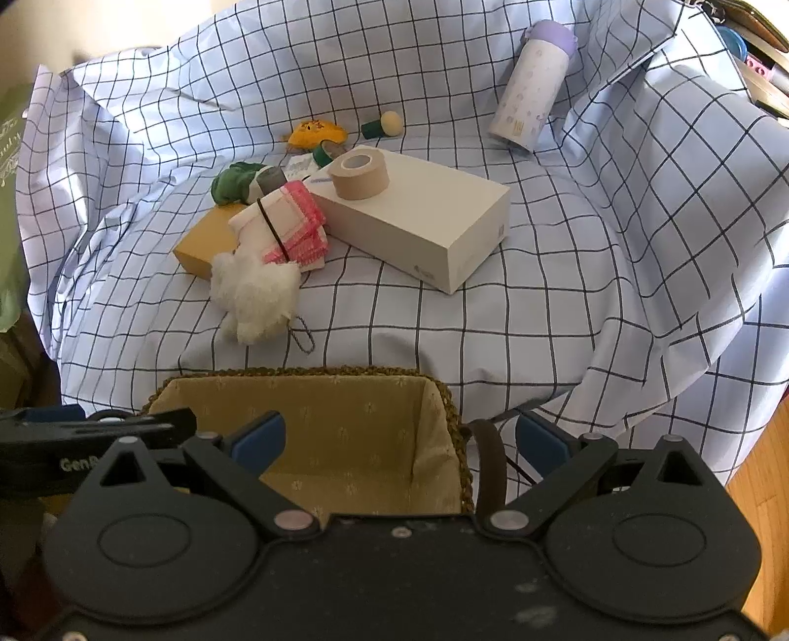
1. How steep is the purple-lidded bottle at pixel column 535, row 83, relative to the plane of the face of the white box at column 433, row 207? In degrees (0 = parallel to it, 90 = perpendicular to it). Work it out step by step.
Ends: upper column 557, row 22; lower column 512, row 146
Axis, lower to upper (right, down, forward): x=0.32, y=-0.87, z=-0.37
Other normal: x=-0.16, y=-0.58, z=-0.80
Result: 48 degrees
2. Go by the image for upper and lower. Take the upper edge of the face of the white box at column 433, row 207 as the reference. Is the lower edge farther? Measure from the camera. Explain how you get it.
Normal (right, down, forward): x=-0.16, y=-0.58, z=-0.80
Result: no
